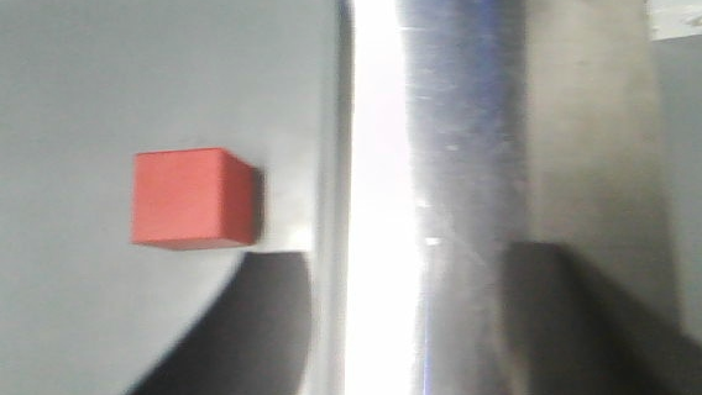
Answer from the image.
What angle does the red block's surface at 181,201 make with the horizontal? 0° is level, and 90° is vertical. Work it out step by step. Normal (right, down, forward): (-0.14, -0.20, -0.97)
Up: (-0.16, -0.17, -0.97)
Result: 2°
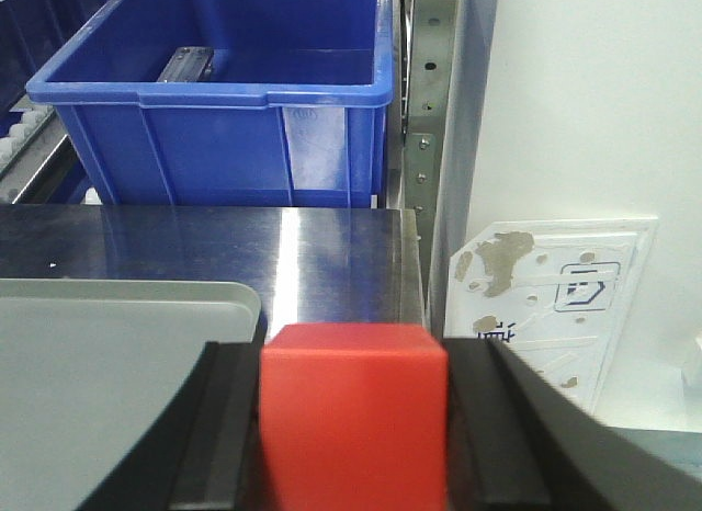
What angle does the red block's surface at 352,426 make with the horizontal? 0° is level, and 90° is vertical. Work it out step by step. Normal (right, down, forward): (0.05, 0.17, -0.98)
Up: (0.00, -0.77, -0.64)
Result: 60°
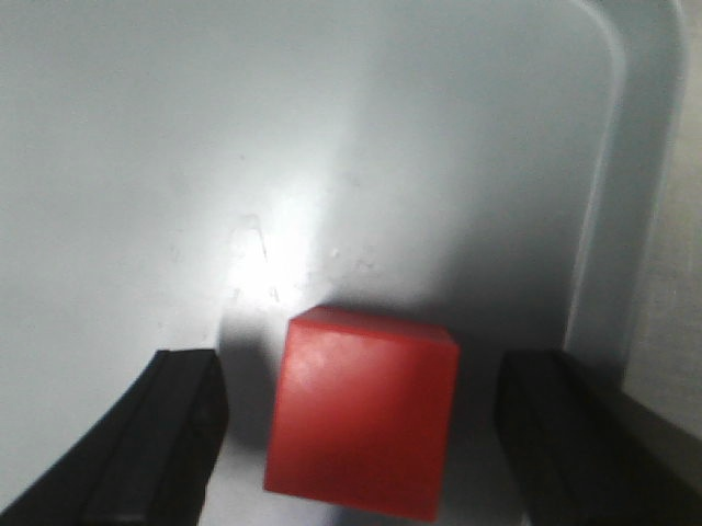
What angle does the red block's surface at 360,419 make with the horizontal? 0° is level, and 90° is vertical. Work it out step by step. Normal (right, down, forward): (-0.08, -0.06, -0.99)
Up: (-0.09, 0.01, -1.00)
Result: 4°
